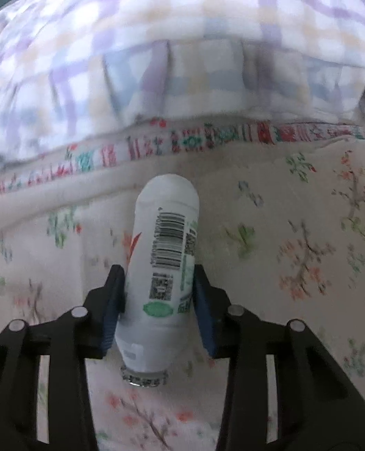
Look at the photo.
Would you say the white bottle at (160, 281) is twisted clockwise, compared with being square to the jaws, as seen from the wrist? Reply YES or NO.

YES

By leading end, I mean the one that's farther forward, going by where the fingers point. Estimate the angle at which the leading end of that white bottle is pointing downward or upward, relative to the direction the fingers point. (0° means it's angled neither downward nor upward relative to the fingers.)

Up by 54°.

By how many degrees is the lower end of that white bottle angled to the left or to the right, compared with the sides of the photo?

Left by 7°.

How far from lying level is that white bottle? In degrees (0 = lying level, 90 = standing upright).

1°.

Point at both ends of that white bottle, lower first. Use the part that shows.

(147, 386) and (172, 174)

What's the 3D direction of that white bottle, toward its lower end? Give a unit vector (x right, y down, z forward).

[-0.07, 0.94, -0.34]

